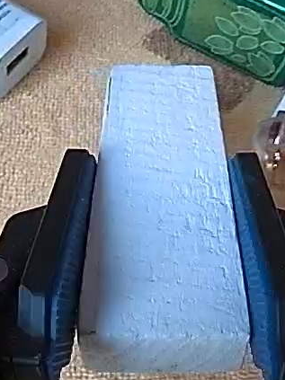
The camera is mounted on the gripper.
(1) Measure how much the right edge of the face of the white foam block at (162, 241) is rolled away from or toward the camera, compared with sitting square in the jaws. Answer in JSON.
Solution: {"direction": "away", "degrees": 1}
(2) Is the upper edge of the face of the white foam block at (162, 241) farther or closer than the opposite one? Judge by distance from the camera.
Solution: Farther.
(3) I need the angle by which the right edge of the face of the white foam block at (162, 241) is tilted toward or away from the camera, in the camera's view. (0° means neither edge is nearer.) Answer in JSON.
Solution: {"direction": "away", "degrees": 3}
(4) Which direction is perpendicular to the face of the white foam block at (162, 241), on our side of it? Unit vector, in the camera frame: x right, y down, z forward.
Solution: (0.01, -0.67, -0.74)
